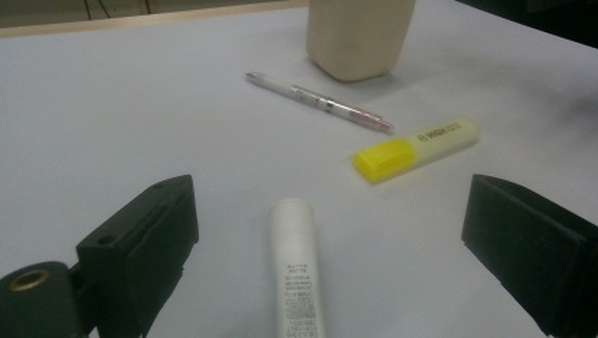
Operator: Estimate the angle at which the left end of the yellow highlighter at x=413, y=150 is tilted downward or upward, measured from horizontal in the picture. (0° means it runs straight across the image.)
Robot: Down by 20°
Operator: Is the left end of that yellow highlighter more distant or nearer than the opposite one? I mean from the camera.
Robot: Nearer
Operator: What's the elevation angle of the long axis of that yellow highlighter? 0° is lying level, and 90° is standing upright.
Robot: 0°
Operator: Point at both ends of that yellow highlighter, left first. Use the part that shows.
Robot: x=356, y=171 and x=477, y=126
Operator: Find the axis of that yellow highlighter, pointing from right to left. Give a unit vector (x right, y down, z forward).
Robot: x=-0.87, y=0.29, z=-0.40
